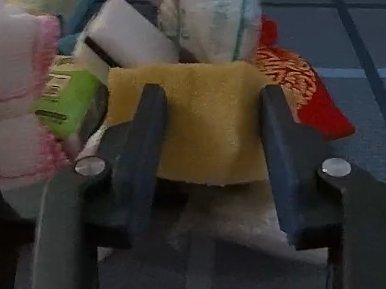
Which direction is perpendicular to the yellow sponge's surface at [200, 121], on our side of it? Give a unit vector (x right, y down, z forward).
x=-0.38, y=0.04, z=-0.92
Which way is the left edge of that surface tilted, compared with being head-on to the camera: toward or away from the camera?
Away
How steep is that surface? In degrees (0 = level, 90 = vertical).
49°
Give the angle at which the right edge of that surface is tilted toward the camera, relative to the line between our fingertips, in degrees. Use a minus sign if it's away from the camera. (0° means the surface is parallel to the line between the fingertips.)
20
